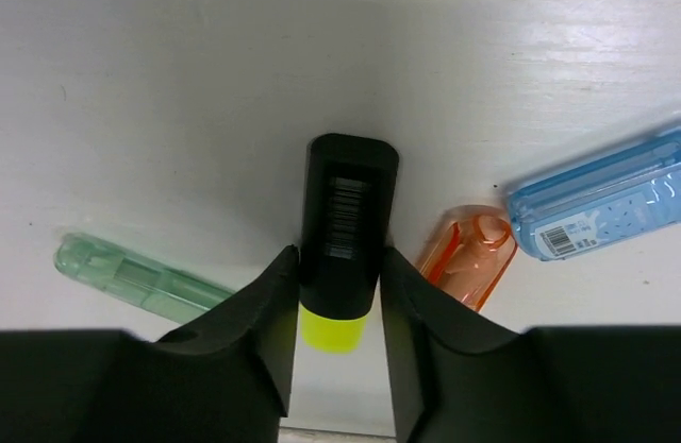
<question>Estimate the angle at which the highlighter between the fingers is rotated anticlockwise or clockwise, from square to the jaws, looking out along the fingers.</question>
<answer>6° clockwise</answer>
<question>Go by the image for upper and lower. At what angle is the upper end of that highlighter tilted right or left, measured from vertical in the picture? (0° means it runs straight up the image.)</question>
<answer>8° right</answer>
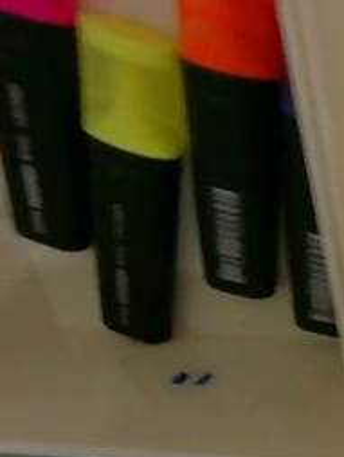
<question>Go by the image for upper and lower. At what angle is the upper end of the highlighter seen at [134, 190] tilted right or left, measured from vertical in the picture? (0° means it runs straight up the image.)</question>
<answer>2° left</answer>
